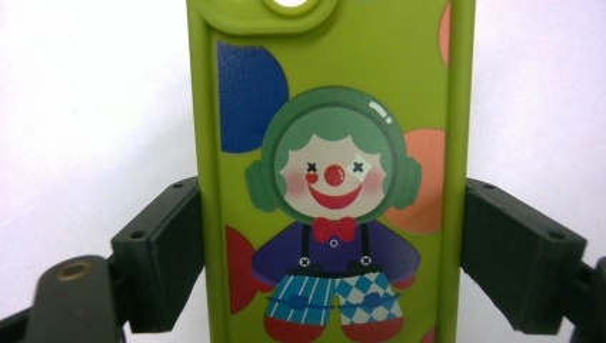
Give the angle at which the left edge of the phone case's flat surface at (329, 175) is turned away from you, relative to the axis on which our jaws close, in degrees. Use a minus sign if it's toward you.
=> 1
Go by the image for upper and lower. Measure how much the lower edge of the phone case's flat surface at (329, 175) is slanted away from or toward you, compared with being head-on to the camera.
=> 8° away from me
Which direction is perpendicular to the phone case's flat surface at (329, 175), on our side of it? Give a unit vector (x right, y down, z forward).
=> x=-0.02, y=0.13, z=-0.99
